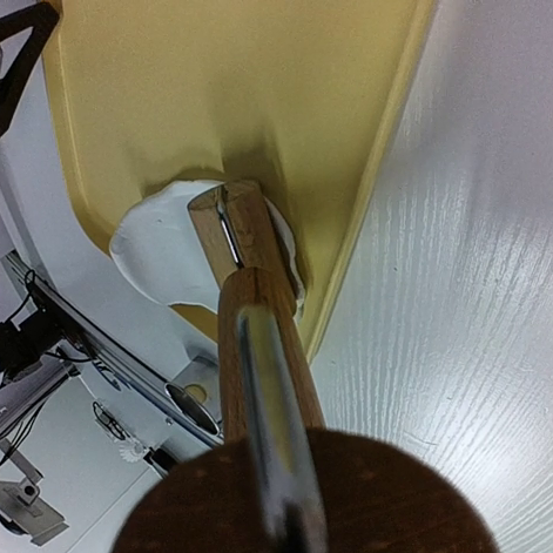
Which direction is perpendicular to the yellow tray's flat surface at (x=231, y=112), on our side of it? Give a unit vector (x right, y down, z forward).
[-0.60, 0.56, -0.58]
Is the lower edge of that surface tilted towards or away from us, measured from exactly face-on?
away
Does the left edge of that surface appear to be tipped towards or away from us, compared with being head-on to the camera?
away
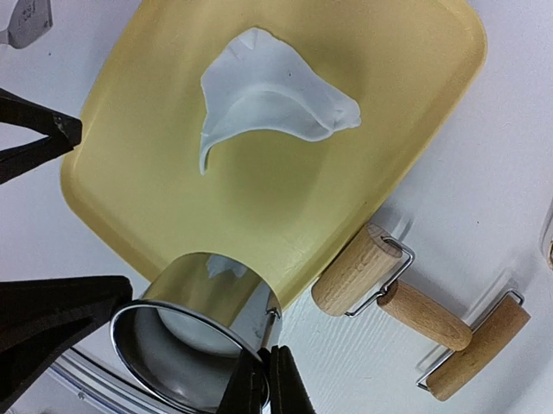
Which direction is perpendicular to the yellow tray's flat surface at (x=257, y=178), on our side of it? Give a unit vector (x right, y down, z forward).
[-0.15, 0.23, -0.96]
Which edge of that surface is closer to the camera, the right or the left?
right
